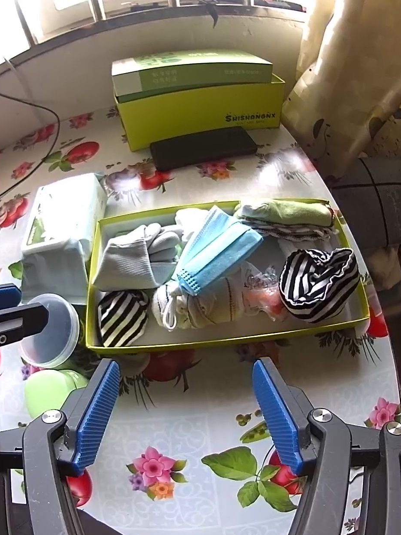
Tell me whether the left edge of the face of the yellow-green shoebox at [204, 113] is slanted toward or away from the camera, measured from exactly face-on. toward
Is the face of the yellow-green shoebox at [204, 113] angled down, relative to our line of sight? yes
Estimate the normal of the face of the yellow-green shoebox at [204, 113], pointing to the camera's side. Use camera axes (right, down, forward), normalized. (0.26, 0.85, -0.47)
